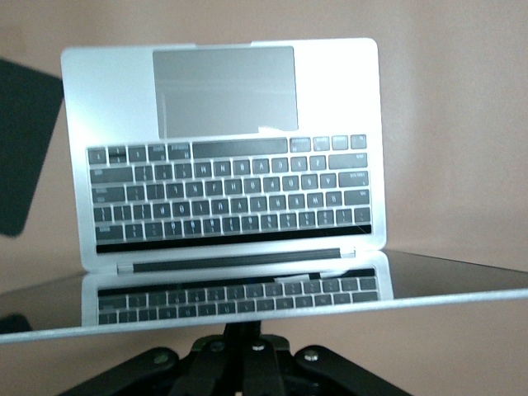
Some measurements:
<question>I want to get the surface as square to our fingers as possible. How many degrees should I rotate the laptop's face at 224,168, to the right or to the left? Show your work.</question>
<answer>Normal (right, down, forward): x=0.06, y=0.04, z=-1.00
Fingers: x=0.01, y=-0.08, z=1.00
Result: turn it 4 deg to the left</answer>
